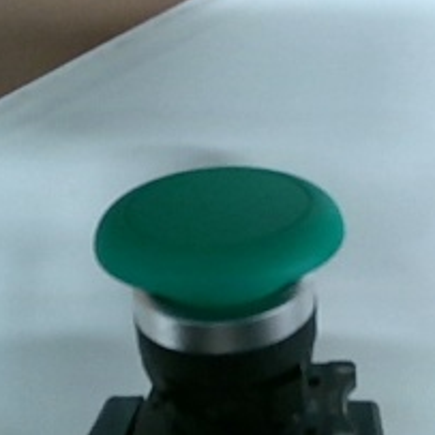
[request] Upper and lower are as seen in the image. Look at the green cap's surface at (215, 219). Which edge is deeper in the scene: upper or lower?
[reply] upper
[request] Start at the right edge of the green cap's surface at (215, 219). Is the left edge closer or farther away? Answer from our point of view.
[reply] farther away
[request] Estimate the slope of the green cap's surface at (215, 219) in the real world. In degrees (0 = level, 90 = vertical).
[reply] 84 deg
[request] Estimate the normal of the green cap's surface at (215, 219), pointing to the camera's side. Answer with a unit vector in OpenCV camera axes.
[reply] x=-0.11, y=-0.89, z=-0.44
